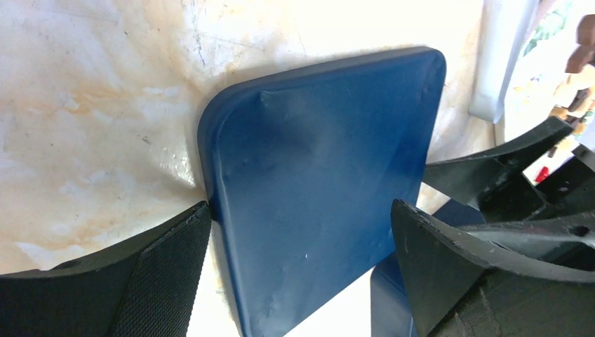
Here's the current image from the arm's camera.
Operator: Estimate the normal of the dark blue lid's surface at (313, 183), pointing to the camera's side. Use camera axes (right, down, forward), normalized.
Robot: (0.60, 0.40, -0.69)
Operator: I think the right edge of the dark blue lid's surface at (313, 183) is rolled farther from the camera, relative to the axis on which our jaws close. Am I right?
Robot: yes
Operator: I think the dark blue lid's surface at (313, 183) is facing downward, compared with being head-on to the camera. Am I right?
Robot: yes
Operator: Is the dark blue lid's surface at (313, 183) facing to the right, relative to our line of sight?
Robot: yes
